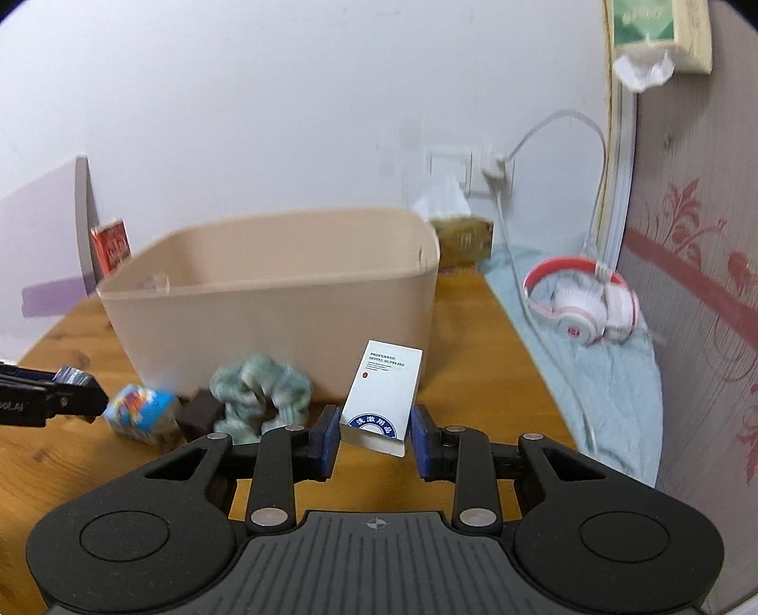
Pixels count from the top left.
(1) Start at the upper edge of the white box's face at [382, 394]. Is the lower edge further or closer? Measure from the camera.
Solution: Closer.
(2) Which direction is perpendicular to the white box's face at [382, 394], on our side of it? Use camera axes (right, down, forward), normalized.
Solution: x=0.04, y=-0.82, z=-0.57
